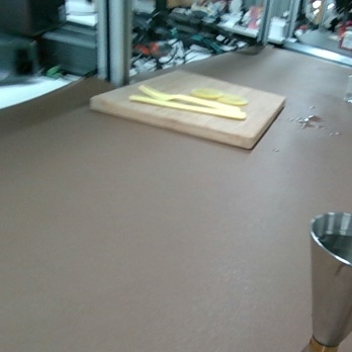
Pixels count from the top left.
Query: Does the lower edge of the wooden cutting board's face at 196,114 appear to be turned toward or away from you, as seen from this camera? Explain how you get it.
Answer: Normal (right, down, forward): (0.09, -0.90, -0.42)
Result: toward
